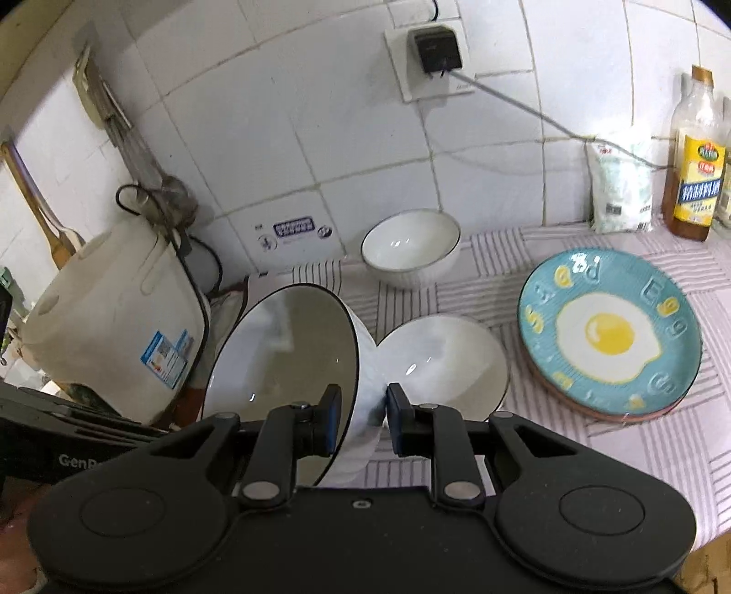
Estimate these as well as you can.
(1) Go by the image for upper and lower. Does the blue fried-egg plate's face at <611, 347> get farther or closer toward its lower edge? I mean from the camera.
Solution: closer
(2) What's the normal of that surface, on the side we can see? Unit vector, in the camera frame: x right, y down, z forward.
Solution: (-0.28, -0.69, -0.67)
